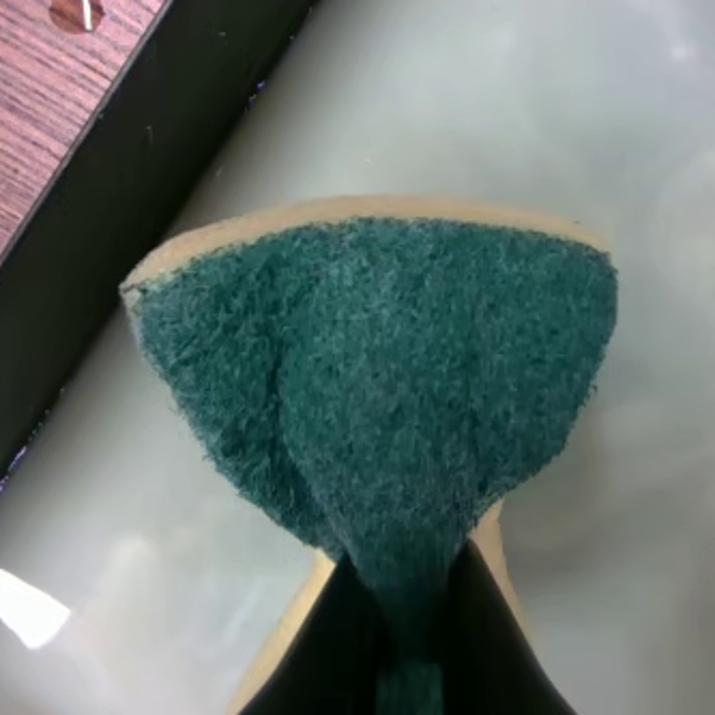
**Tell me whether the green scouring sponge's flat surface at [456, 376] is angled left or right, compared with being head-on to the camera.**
right

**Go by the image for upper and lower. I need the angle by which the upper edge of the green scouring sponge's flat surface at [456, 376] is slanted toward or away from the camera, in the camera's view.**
toward the camera by 8°

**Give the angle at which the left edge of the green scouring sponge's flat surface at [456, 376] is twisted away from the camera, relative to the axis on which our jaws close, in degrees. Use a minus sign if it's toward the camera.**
-11

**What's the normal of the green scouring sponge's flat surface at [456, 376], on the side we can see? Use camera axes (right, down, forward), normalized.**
[0.10, 0.10, -0.99]

